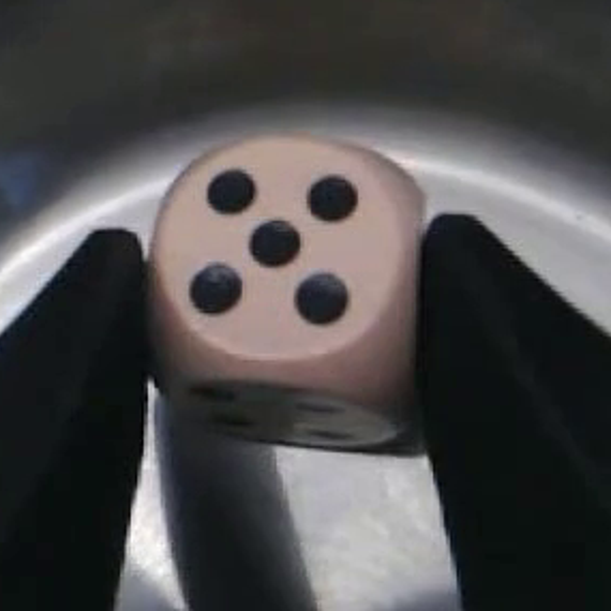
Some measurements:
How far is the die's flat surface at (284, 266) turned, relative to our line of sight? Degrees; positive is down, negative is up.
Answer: -21
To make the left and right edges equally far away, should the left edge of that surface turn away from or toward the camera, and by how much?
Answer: Turn it 5° toward the camera
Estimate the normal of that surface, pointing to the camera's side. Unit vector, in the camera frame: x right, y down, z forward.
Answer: [-0.06, -0.32, -0.94]
